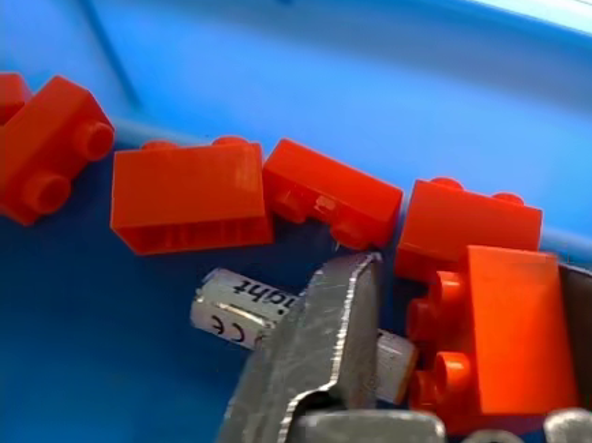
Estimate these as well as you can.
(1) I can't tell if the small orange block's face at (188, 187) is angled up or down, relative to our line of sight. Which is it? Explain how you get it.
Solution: Normal (right, down, forward): (-0.07, -0.41, -0.91)
Result: up
